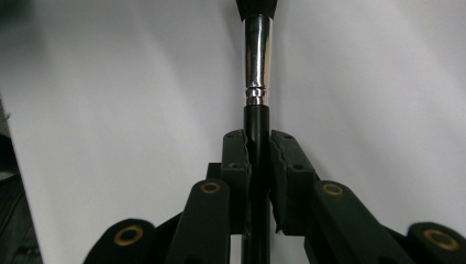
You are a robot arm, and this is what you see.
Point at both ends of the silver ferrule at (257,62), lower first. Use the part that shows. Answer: (256,105) and (258,16)
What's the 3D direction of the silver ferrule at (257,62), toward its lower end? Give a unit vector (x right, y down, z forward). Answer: (-0.03, 1.00, -0.06)
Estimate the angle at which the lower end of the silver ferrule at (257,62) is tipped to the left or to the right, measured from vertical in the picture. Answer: 1° left
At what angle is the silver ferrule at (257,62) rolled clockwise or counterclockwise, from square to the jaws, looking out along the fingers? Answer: 1° CW
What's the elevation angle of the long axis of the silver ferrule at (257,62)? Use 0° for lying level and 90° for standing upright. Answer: 10°
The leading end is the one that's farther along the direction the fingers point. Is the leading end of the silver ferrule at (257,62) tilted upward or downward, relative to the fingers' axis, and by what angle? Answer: 69° up
